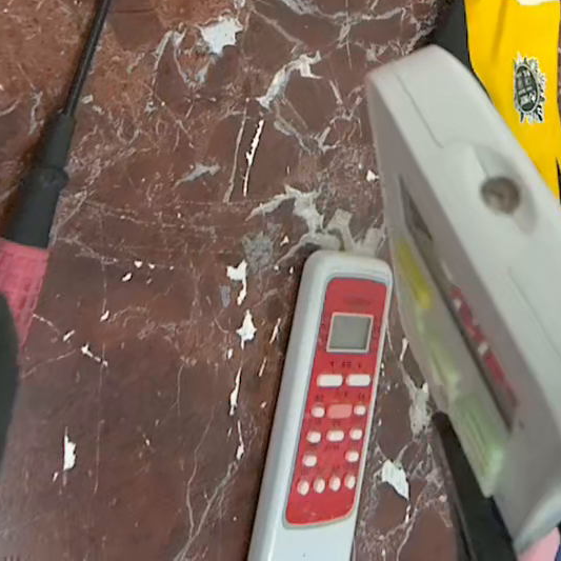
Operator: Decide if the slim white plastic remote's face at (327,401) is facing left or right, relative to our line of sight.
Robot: right
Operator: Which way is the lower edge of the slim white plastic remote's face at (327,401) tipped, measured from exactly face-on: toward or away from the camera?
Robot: away from the camera
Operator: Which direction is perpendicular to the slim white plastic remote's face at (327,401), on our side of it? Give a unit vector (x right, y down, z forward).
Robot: [0.60, 0.23, -0.76]
